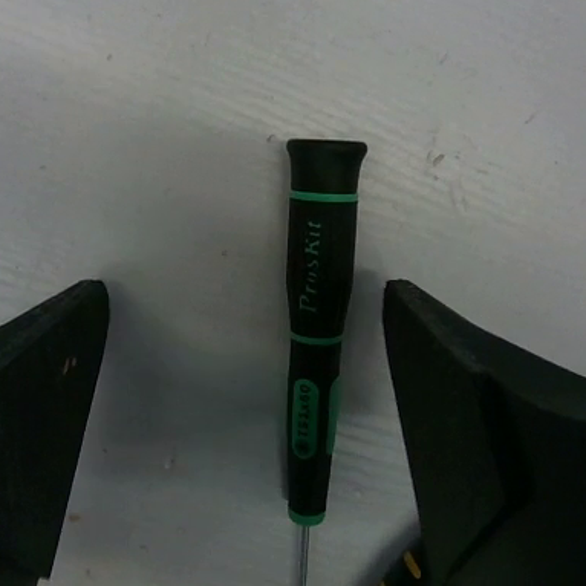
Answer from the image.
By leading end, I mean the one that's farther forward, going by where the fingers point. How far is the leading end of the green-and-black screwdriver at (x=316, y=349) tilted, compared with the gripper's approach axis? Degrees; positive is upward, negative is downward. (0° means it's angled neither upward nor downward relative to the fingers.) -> 51
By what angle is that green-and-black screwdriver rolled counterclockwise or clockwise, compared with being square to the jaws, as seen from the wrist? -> 3 degrees clockwise
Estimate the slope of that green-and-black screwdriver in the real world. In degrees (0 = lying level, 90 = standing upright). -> 6 degrees
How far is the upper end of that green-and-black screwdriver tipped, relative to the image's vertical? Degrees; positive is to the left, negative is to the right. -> -3
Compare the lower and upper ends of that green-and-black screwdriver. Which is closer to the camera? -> The upper end
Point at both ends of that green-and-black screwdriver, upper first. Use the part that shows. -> (x=328, y=140) and (x=301, y=585)
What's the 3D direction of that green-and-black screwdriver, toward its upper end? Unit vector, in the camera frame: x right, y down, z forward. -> x=0.05, y=-0.95, z=-0.31
